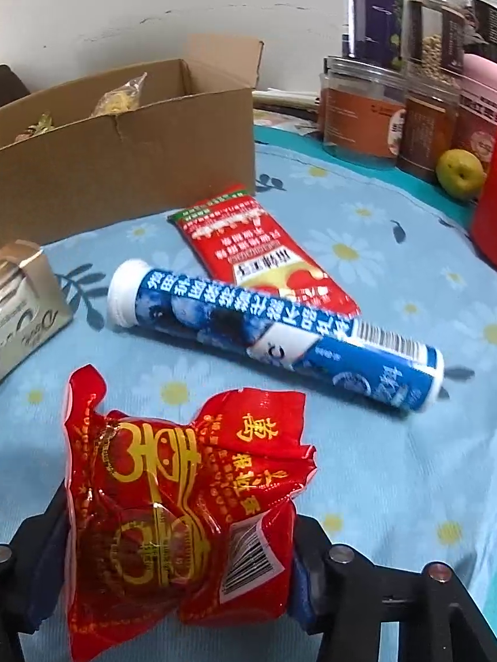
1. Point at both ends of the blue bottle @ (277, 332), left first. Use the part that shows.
(109, 287) and (439, 391)
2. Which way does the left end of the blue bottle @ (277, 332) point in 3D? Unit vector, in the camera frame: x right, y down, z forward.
(-0.94, -0.28, 0.18)
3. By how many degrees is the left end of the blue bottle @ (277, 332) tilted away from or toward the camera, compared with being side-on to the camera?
7° away.
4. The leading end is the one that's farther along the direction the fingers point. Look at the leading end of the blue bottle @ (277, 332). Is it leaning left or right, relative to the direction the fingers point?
Left.
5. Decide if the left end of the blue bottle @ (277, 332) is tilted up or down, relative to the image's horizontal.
Up.
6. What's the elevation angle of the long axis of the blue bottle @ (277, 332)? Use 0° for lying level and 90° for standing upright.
2°.
